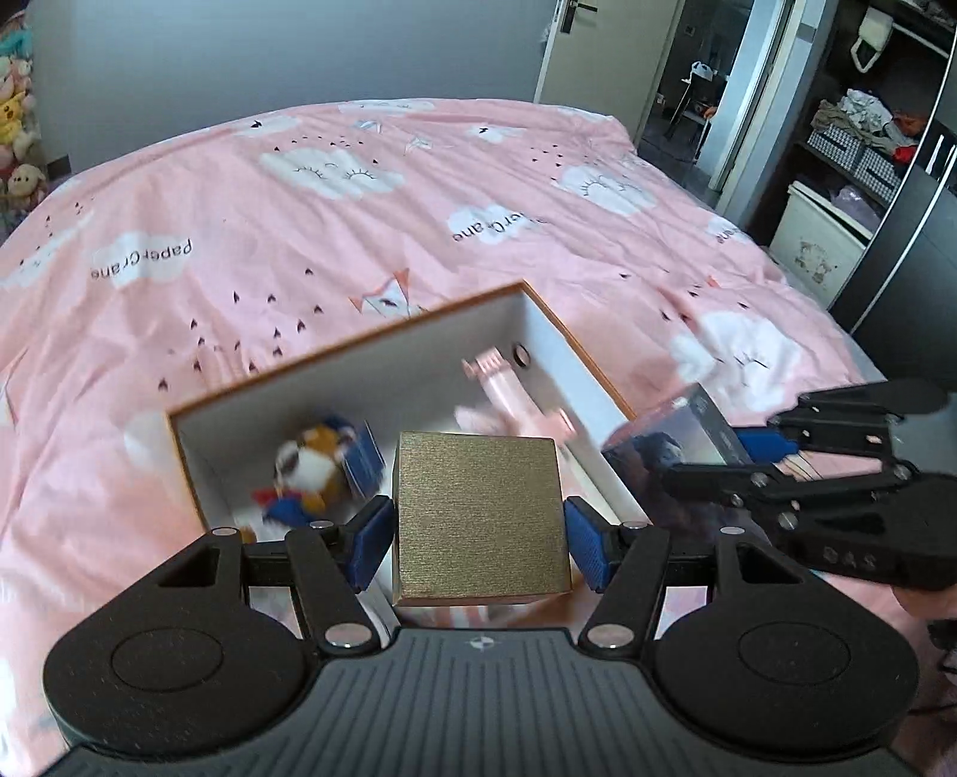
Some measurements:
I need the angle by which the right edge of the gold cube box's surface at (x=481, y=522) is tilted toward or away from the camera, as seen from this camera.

10 degrees away

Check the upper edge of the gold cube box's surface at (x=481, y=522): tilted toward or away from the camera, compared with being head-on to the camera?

away

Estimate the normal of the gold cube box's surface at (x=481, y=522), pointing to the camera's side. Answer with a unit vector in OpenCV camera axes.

x=0.17, y=-0.47, z=-0.87

